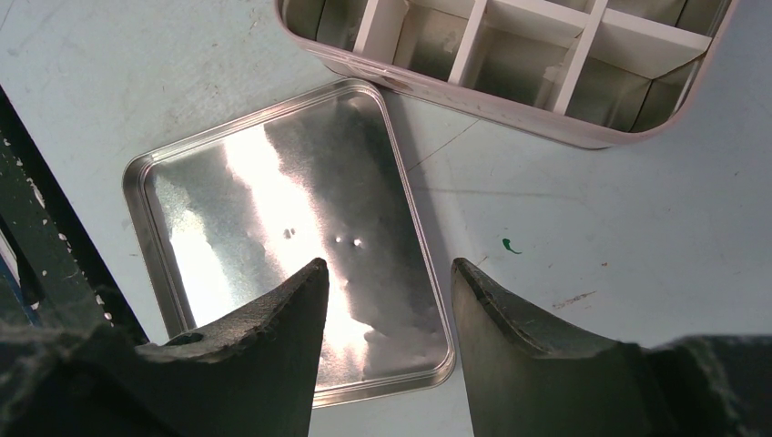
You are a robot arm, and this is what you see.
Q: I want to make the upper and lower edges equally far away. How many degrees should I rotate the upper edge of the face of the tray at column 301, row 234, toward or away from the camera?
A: Turn it away from the camera by 9 deg.
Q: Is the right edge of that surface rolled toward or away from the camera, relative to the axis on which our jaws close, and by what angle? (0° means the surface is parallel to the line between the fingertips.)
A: Toward by 11 deg.
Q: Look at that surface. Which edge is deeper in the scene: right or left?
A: Left.
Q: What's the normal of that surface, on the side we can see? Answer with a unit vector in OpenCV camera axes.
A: x=-0.21, y=0.10, z=-0.97
